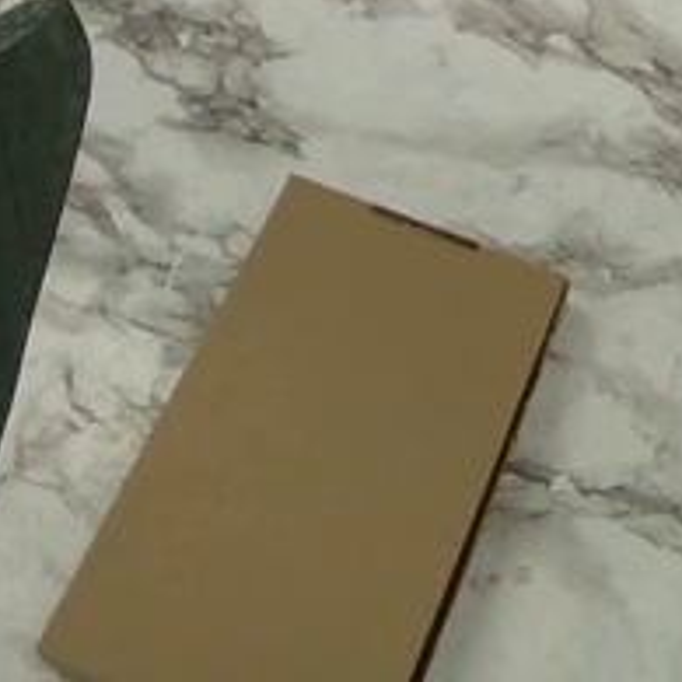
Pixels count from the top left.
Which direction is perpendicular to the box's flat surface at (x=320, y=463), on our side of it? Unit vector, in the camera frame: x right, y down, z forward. (-0.14, -0.34, -0.93)
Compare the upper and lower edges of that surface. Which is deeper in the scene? the upper edge
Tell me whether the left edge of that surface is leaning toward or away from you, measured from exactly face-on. away from me
